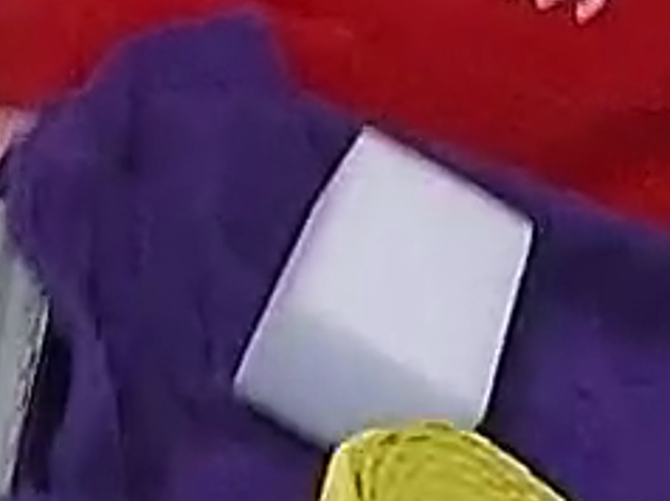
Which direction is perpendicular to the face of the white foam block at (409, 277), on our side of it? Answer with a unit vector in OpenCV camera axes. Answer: x=0.46, y=-0.69, z=-0.57
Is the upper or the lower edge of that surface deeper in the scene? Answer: The upper edge
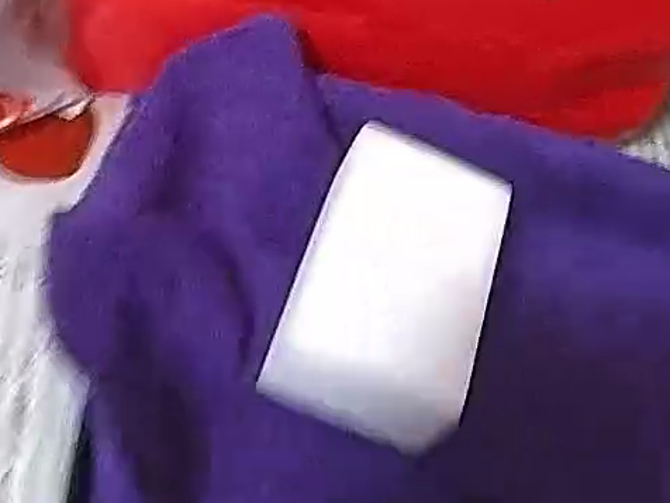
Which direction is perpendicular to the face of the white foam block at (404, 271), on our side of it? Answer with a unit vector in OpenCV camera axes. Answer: x=0.30, y=-0.50, z=-0.81
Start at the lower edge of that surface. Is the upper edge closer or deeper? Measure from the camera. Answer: Deeper
